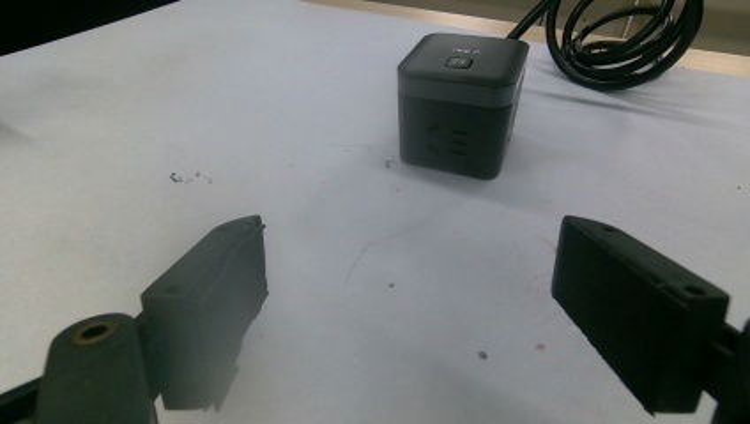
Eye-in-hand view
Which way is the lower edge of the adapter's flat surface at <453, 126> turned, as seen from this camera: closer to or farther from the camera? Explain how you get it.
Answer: Normal (right, down, forward): [-0.39, 0.65, -0.65]
Result: Farther.
